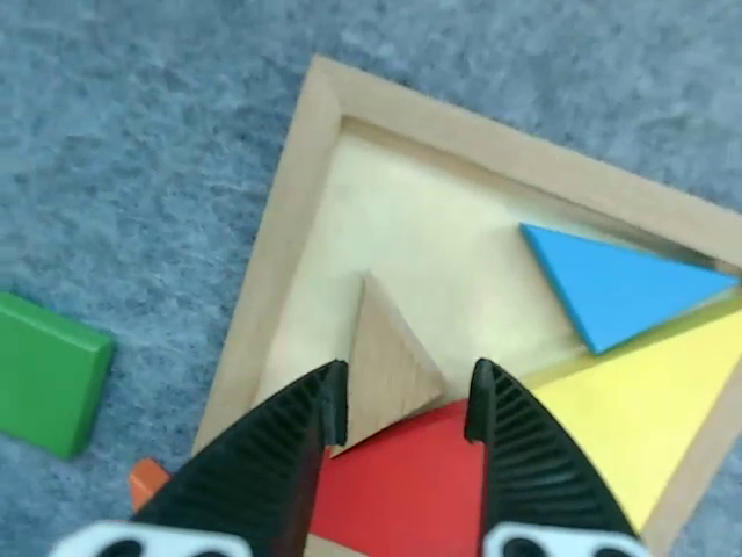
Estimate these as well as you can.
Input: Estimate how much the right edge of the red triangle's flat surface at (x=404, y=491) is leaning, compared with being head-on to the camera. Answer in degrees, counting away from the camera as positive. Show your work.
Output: Normal (right, down, forward): (-0.16, 0.21, -0.96)
Result: -7
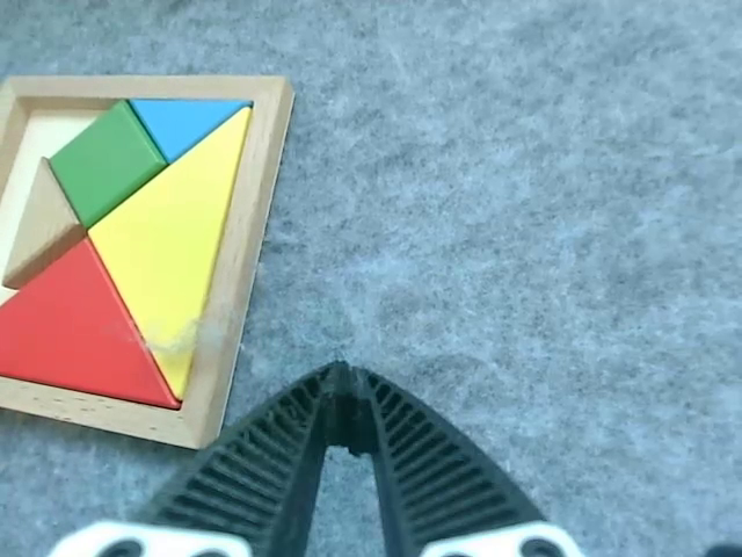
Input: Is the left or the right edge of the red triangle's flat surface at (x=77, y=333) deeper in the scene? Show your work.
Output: Normal (right, down, forward): (-0.25, -0.25, -0.94)
Result: The left edge.
